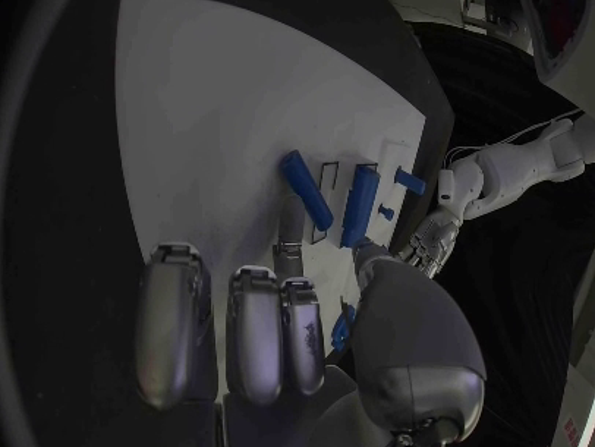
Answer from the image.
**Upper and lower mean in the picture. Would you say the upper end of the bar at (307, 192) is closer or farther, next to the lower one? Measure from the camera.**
closer

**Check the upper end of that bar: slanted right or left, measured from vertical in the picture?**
left

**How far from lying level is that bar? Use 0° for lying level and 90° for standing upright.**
15°

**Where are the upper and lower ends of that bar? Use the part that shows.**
(285, 156) and (329, 227)

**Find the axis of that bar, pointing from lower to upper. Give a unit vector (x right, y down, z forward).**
(-0.57, -0.62, -0.55)

